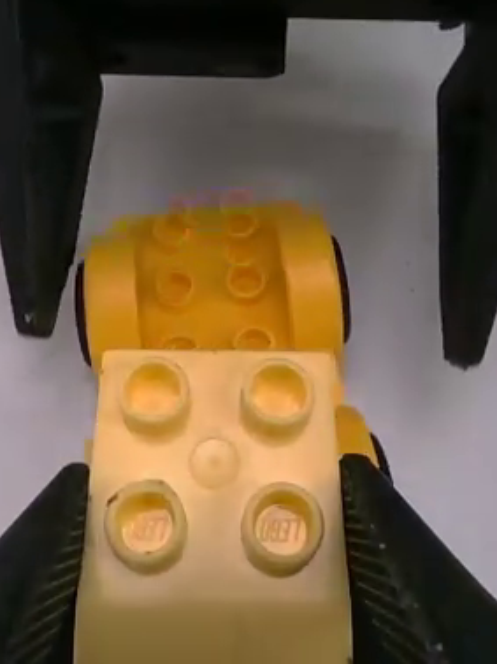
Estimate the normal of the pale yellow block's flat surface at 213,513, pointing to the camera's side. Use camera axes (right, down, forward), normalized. [0.01, -0.46, -0.89]
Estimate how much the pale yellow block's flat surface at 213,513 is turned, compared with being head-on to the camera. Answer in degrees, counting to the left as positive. 2
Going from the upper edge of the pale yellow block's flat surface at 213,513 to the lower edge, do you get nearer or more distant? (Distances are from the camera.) nearer
